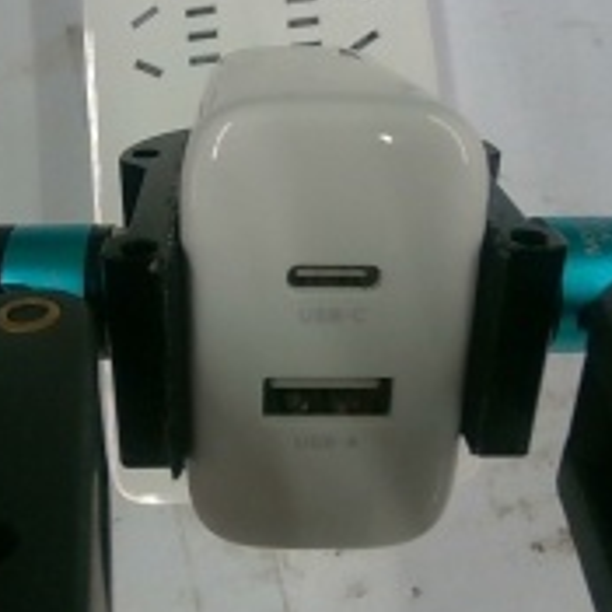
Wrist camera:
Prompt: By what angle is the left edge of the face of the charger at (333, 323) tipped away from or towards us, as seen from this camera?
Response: towards by 5°

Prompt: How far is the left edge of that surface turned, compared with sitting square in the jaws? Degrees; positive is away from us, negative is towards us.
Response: 2

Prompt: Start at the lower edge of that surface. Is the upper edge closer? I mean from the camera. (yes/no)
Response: yes

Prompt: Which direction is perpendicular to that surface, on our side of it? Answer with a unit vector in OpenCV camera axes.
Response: [0.05, 0.38, -0.92]

